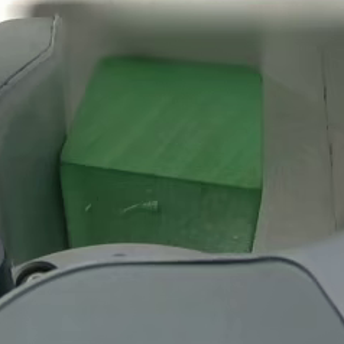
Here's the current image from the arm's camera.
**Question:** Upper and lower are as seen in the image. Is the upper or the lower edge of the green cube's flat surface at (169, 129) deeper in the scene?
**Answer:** Upper

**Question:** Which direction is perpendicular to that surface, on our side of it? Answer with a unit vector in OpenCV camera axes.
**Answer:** [0.04, -0.66, -0.75]

